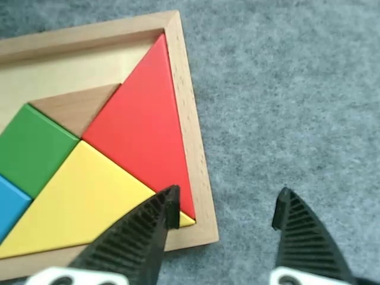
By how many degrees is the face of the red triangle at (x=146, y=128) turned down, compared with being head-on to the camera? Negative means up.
-12

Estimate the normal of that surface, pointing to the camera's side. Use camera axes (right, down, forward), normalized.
(-0.02, -0.16, -0.99)

